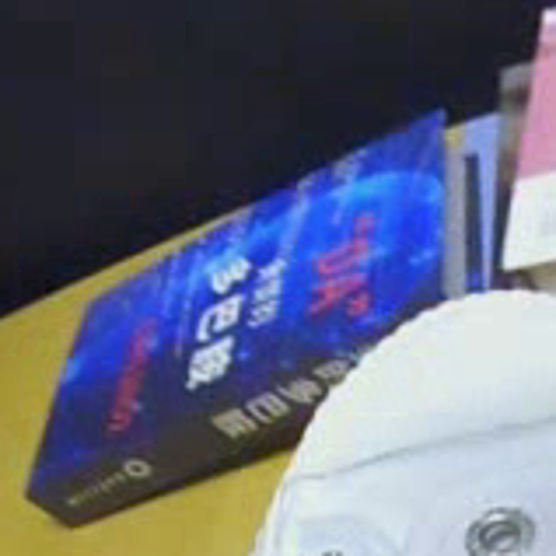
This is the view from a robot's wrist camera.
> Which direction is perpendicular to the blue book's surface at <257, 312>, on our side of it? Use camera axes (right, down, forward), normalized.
(-0.61, -0.66, -0.44)
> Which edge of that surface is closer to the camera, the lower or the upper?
lower
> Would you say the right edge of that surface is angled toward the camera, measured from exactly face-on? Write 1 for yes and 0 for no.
1
